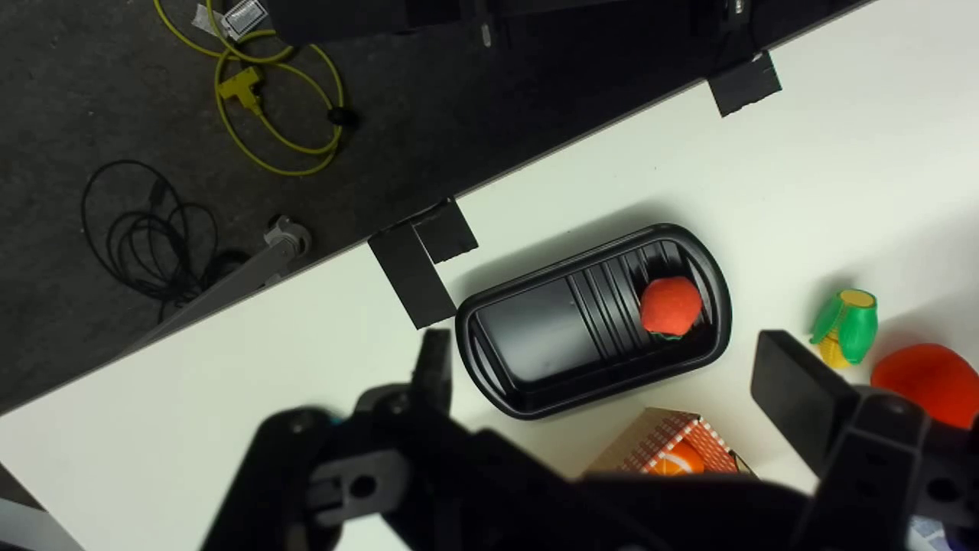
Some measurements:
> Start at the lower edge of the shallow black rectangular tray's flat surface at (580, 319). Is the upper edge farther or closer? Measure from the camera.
closer
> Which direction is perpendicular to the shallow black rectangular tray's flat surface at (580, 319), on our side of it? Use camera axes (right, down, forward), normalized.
(-0.14, 0.42, -0.90)
